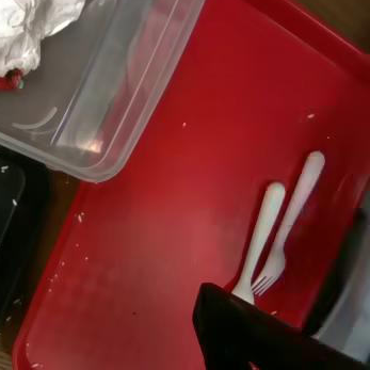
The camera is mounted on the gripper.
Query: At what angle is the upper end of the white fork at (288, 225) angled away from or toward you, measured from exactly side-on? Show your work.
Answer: Ends: upper (317, 151); lower (260, 296)
Axis, lower to upper (right, down, forward): (0.34, -0.93, 0.12)
Result: 6 deg away
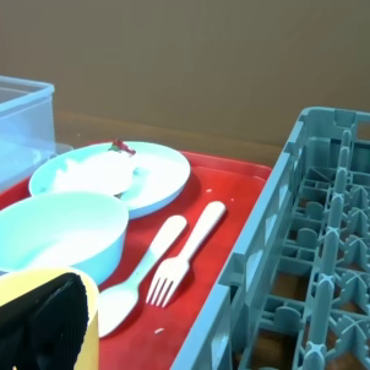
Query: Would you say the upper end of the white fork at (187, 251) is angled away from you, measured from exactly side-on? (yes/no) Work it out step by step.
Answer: Ends: upper (220, 202); lower (151, 304)
Axis, lower to upper (right, down, forward): (0.40, -0.45, 0.80)
Result: yes
